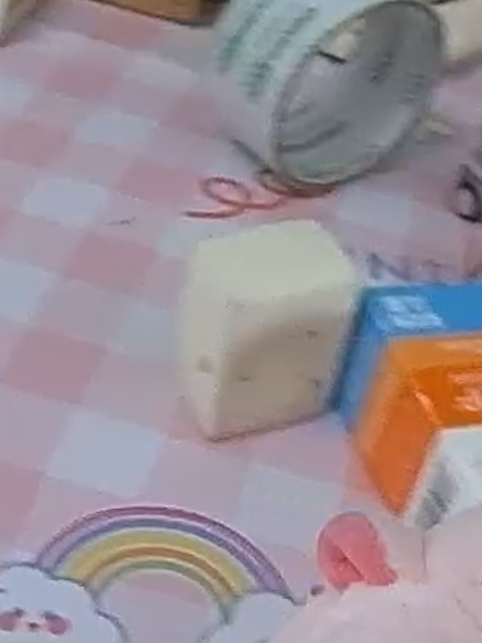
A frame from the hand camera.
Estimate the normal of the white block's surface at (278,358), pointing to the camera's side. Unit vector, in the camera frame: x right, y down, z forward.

[0.41, 0.61, -0.68]

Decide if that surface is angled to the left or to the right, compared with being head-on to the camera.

right

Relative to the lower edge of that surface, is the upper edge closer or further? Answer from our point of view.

closer

